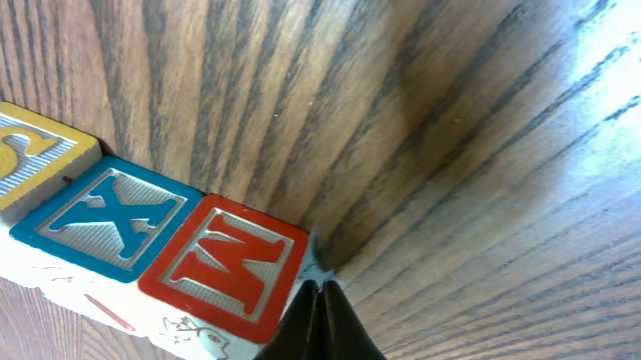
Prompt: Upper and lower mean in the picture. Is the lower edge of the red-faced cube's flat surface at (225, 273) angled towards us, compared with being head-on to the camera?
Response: yes

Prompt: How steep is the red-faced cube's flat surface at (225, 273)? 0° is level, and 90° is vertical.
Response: 84°

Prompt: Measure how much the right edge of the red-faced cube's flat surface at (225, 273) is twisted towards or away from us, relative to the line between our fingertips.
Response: away by 13°

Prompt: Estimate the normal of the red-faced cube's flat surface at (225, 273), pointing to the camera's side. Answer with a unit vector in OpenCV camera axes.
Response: (0.23, -0.61, -0.76)

